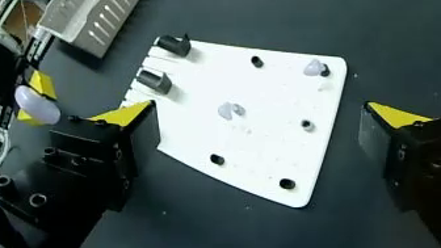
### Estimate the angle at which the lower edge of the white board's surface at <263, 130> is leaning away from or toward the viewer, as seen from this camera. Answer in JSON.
{"direction": "toward", "degrees": 17}

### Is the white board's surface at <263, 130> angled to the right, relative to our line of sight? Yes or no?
no

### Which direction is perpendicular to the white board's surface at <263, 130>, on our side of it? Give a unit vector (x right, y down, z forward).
[-0.50, -0.30, -0.81]

